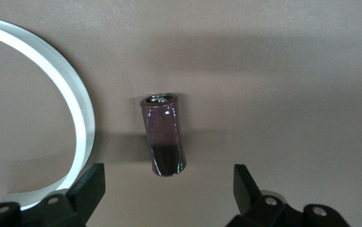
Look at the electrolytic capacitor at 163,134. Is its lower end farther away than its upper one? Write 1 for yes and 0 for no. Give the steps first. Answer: Ends: lower 169,176; upper 157,93
Axis, upper to lower (right, down, forward): [0.11, 0.93, 0.34]
Result: 1
